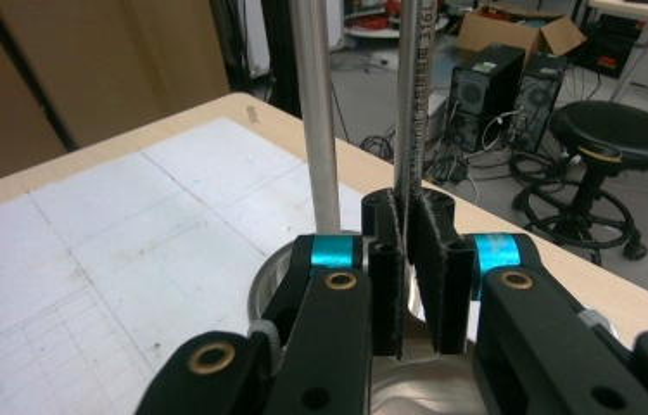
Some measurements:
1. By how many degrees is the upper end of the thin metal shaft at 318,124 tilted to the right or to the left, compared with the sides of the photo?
6° left
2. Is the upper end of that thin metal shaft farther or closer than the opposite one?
Closer
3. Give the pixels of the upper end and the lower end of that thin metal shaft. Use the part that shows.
305,0 and 330,233
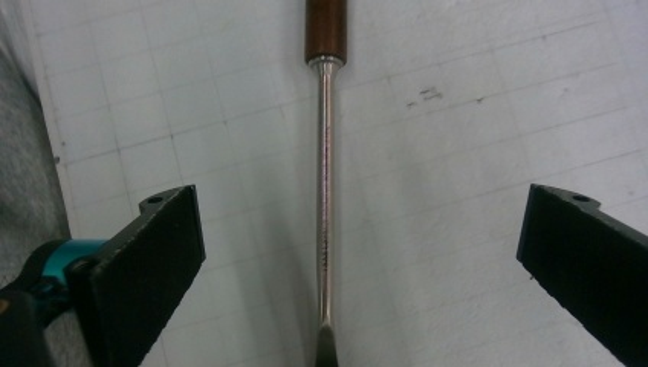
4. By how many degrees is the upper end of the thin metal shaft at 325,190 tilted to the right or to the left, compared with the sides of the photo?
0°
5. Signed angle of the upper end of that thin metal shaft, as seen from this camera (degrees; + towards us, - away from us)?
-3
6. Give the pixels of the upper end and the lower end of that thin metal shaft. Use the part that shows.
326,57 and 324,326
